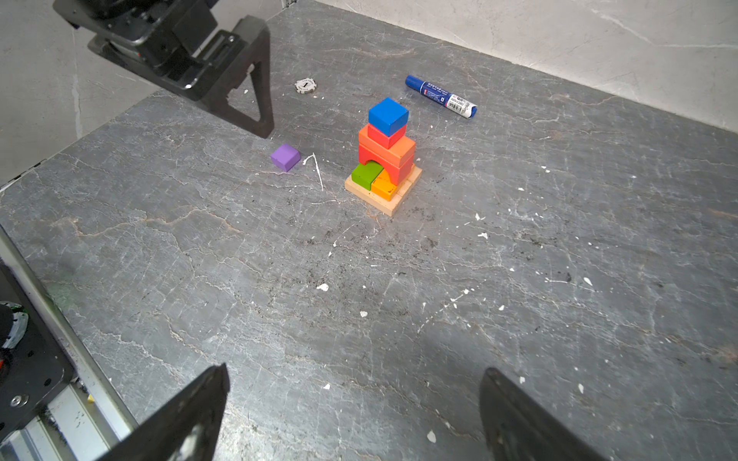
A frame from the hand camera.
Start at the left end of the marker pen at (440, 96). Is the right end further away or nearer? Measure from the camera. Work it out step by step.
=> Ends: right (475, 114); left (406, 78)
Axis, left to right (right, down, forward): [0.72, 0.60, -0.35]
Result: Nearer.
